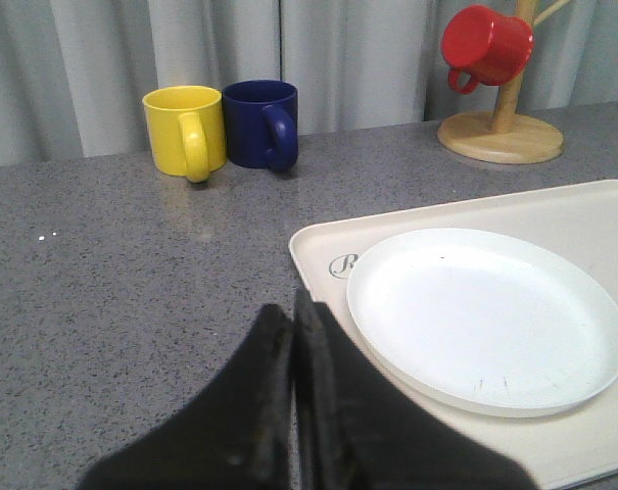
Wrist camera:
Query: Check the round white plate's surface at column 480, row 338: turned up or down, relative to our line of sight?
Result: up
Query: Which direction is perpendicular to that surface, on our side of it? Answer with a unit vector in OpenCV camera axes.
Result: x=-0.01, y=-0.81, z=-0.58
